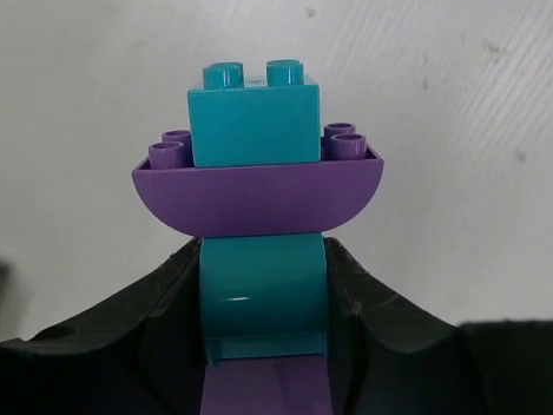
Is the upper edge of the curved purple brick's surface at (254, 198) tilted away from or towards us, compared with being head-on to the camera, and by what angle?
25° towards
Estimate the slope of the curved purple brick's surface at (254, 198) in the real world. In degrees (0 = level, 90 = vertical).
8°
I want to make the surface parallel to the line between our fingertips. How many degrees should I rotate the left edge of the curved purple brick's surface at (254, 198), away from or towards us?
turn it 2° away from us
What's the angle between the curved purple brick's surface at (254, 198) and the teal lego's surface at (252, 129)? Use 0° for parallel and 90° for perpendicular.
8°
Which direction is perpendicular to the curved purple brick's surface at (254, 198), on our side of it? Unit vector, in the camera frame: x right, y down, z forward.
(0.02, 0.44, -0.90)
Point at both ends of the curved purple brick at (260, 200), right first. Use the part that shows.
(384, 195) and (133, 205)
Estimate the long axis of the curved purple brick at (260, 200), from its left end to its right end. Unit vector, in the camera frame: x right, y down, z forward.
(1.00, -0.04, 0.00)
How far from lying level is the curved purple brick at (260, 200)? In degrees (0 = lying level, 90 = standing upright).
4°
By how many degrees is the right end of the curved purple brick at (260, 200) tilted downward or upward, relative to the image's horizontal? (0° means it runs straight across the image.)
2° up
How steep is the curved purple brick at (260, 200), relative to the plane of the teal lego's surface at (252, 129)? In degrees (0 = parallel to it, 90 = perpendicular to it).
0°
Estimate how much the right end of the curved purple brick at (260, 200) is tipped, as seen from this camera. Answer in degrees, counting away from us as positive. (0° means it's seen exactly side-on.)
-2
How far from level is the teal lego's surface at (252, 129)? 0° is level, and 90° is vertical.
5°
